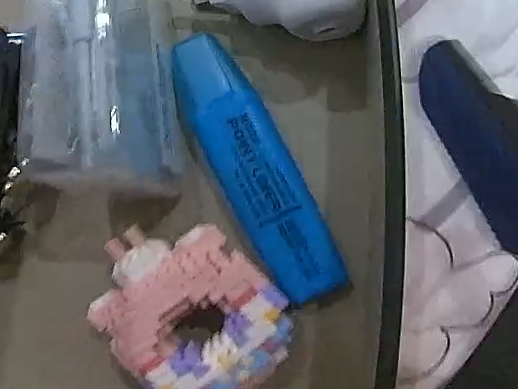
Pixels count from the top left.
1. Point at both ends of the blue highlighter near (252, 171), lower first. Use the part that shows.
(322, 300) and (186, 38)
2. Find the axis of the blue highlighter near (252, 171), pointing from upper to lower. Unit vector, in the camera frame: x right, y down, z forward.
[0.44, 0.89, -0.09]
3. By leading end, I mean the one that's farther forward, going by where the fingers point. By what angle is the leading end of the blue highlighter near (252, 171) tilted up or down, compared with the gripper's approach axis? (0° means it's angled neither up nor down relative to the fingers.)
Up by 34 degrees
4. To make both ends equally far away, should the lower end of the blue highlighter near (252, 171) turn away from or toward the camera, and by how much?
Turn it away from the camera by 8 degrees
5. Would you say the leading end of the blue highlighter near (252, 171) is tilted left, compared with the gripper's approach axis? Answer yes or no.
Yes
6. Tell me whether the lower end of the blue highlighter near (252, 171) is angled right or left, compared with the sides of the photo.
Right
